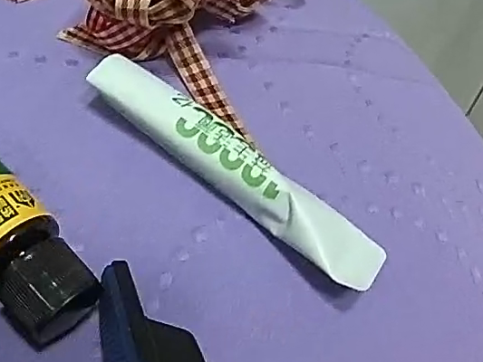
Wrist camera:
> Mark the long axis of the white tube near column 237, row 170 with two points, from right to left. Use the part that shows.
column 372, row 283 and column 96, row 62
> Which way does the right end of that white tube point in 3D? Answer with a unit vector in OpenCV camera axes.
x=0.78, y=0.61, z=-0.15
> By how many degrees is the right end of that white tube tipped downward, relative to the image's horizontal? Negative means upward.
39
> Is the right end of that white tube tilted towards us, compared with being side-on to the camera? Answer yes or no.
yes
